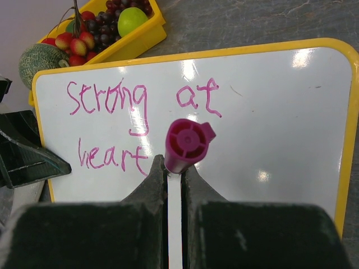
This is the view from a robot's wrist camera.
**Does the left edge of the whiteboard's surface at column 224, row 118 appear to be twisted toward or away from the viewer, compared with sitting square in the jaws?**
away

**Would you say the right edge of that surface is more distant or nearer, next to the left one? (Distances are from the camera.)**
nearer

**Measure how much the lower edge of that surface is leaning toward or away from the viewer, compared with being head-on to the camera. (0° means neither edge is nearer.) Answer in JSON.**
{"direction": "away", "degrees": 7}

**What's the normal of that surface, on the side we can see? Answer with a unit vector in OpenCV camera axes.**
(-0.44, 0.18, -0.88)

